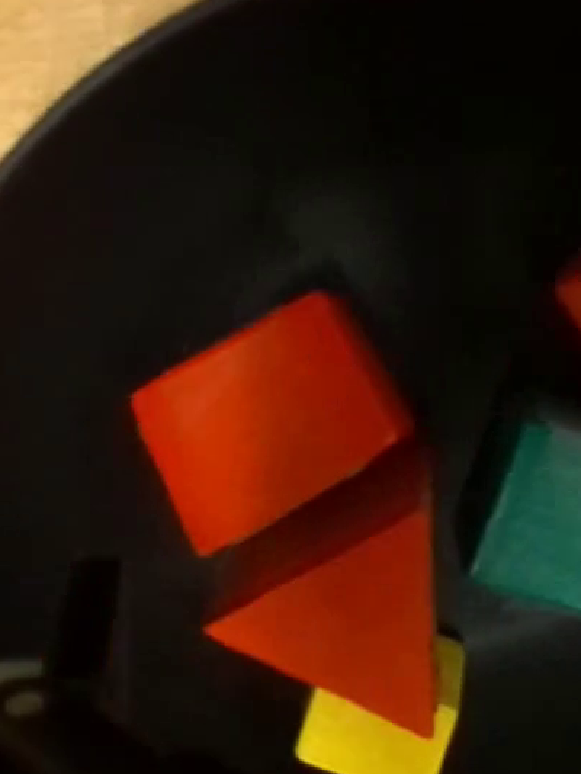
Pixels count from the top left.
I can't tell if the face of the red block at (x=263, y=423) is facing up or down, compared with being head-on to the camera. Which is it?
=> down
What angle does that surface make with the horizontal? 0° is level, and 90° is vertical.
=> 3 deg
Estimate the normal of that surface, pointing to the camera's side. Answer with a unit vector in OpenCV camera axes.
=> [-0.06, 0.22, -0.97]
